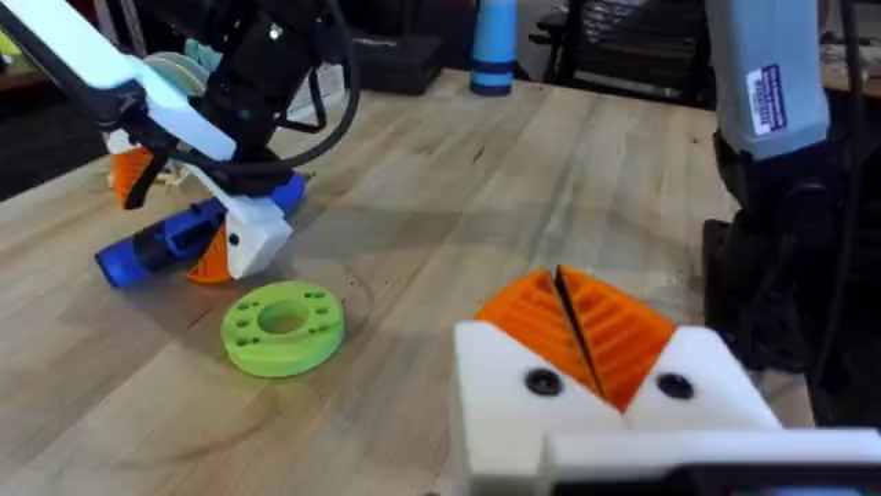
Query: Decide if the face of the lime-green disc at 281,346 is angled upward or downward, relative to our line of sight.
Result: up
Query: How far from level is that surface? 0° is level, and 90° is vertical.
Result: 1°
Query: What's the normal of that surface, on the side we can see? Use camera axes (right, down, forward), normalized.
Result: [0.05, -0.81, -0.59]
